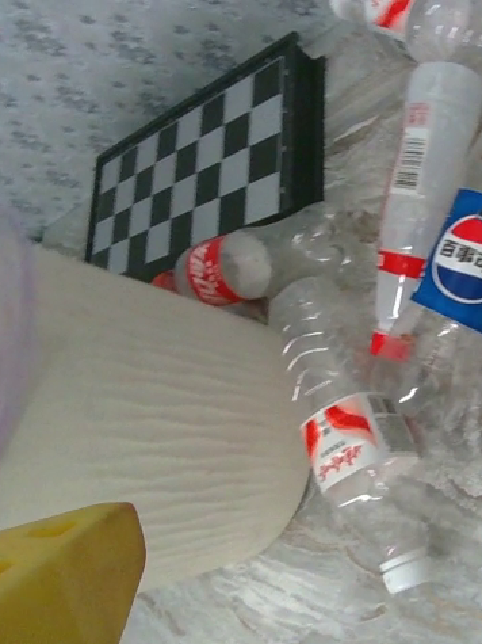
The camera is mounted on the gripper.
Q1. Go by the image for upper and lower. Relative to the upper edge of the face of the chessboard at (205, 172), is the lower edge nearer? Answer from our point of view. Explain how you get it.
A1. Normal (right, down, forward): x=-0.76, y=-0.19, z=-0.62
Result: Yes.

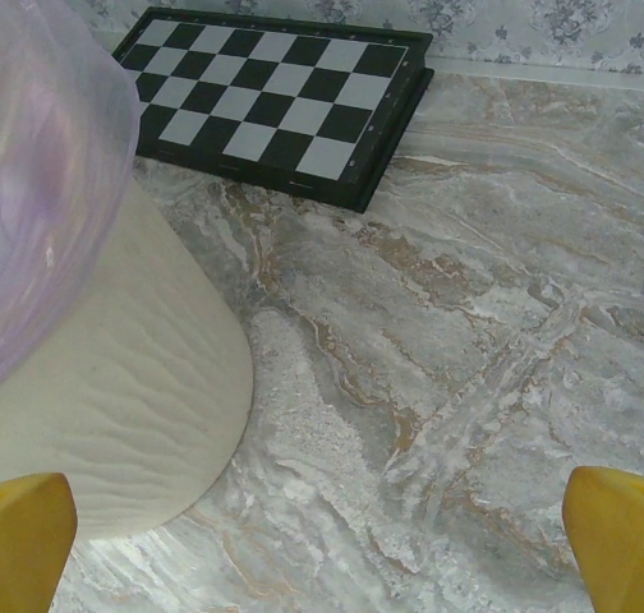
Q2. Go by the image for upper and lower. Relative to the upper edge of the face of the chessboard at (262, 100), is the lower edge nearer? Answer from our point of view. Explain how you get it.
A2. Normal (right, down, forward): x=-0.23, y=-0.42, z=-0.88
Result: Yes.

